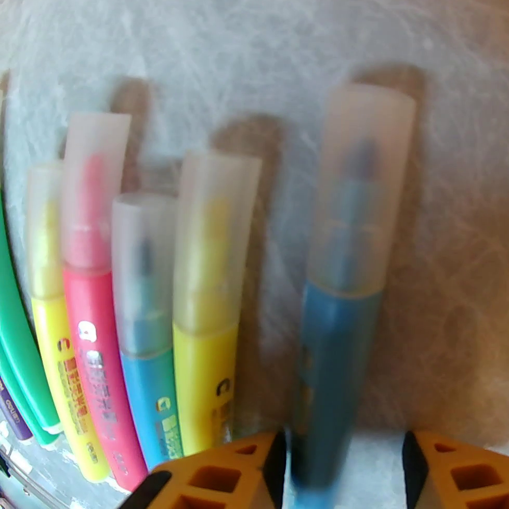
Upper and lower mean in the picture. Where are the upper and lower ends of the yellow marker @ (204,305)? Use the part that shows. (222,153) and (205,456)
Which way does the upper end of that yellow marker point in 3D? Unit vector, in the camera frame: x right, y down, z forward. (0.13, -0.96, -0.24)
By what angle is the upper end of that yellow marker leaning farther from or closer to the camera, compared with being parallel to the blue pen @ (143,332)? 0 degrees.
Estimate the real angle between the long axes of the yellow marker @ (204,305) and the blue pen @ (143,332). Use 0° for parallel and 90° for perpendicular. 2 degrees.
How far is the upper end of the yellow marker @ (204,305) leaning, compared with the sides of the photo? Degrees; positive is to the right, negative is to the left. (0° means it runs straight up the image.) 3
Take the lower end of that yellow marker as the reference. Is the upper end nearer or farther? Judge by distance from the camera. Nearer.
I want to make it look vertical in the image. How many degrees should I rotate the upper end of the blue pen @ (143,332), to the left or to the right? Turn it 5 degrees to the right.
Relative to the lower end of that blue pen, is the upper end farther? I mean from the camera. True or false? False.
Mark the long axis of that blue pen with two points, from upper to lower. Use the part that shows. (143,193) and (166,468)
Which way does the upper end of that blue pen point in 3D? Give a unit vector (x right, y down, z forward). (0.09, -0.97, -0.23)
